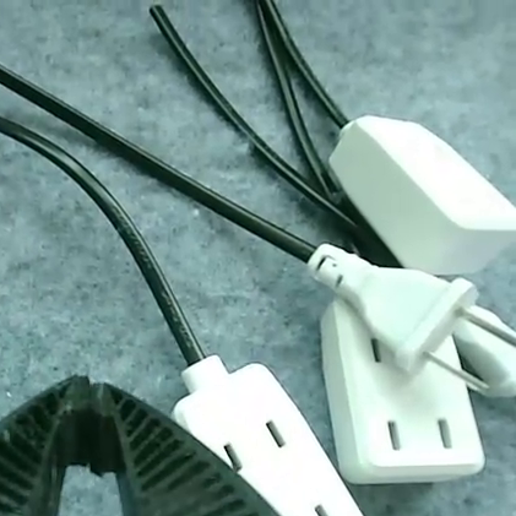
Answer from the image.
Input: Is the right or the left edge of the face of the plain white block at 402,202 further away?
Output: Left
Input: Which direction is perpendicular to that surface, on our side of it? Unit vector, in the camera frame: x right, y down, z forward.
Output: x=-0.83, y=0.01, z=-0.56
